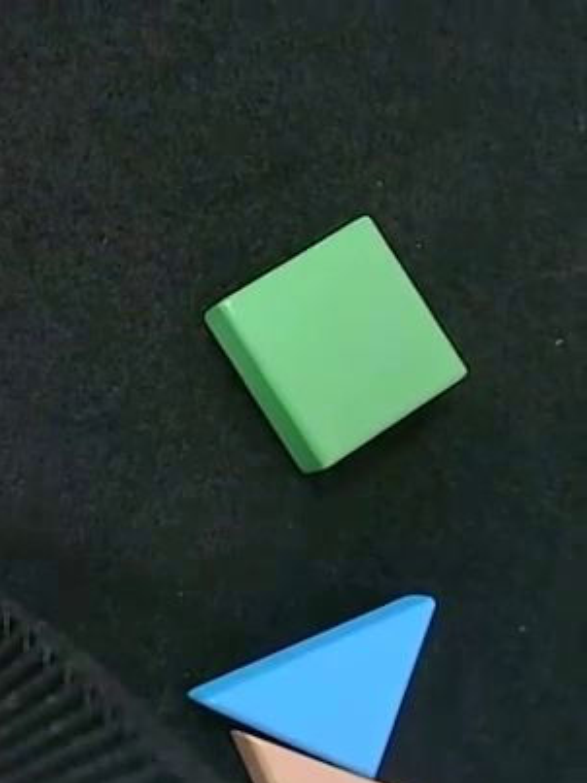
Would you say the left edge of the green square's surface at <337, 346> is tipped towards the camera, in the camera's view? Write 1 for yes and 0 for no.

1

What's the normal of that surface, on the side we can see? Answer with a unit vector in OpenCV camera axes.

(0.48, -0.19, -0.85)

